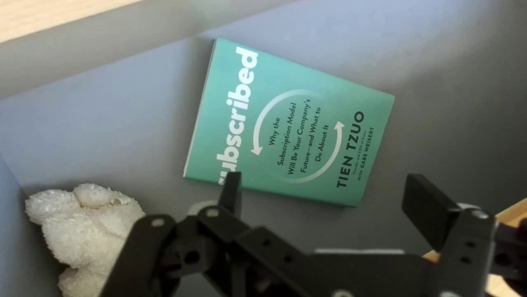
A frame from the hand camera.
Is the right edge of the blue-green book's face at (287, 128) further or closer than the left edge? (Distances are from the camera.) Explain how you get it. Normal (right, down, forward): x=0.27, y=0.22, z=-0.94
Result: further
